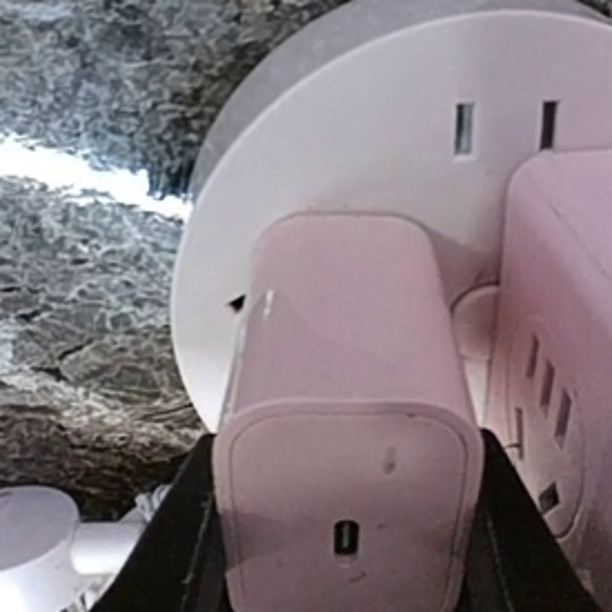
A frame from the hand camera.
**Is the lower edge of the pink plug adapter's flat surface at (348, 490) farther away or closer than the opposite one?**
farther away

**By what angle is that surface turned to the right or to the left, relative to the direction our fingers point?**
to the right by 1 deg

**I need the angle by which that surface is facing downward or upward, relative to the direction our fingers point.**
upward by 11 deg

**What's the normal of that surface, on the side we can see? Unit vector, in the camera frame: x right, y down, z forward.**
x=-0.04, y=0.52, z=-0.85

